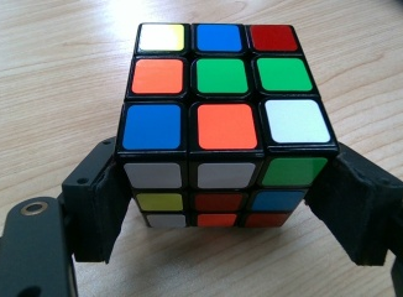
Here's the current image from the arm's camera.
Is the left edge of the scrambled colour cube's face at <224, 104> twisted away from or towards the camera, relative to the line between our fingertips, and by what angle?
1 deg away
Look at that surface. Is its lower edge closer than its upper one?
yes
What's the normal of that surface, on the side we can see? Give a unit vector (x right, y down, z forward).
x=0.02, y=-0.49, z=-0.87
